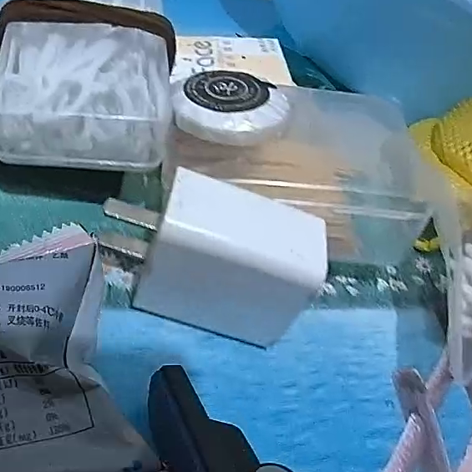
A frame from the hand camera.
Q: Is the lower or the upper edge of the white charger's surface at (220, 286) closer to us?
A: upper
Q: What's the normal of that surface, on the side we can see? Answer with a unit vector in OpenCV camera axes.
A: (-0.07, 0.71, -0.70)
